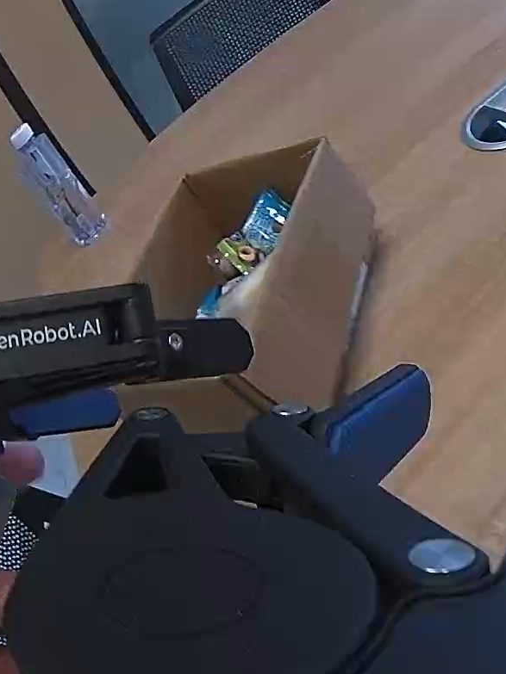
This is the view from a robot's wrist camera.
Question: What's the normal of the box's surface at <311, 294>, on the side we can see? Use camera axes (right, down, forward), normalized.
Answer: [0.68, -0.17, -0.71]

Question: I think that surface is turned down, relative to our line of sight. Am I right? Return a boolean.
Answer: False

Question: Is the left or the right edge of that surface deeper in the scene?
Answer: Right.

